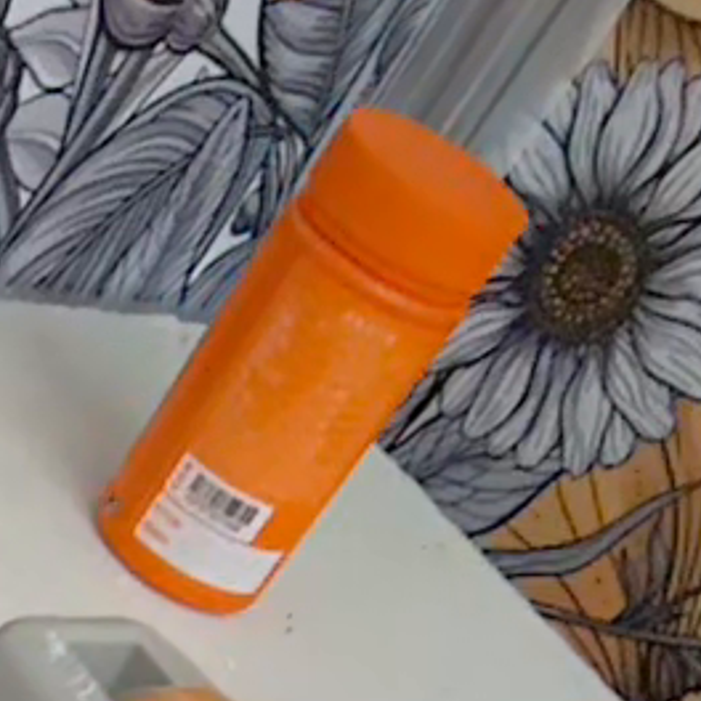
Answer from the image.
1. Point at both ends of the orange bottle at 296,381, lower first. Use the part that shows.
149,586 and 462,149
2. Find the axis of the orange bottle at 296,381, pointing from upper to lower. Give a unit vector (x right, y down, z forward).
x=-0.57, y=0.78, z=0.25
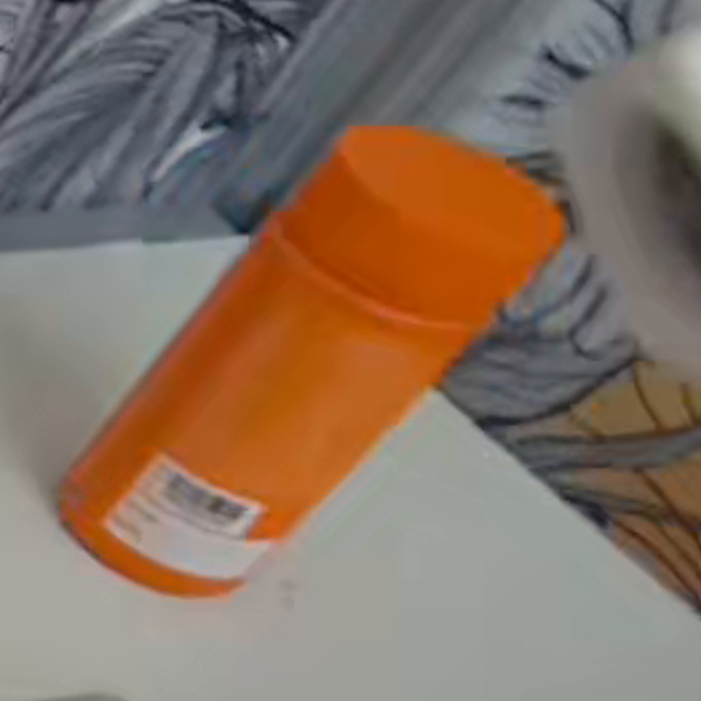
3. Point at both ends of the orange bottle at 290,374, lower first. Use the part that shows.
124,574 and 476,149
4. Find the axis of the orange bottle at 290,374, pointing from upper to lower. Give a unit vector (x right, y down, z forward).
x=-0.53, y=0.78, z=0.34
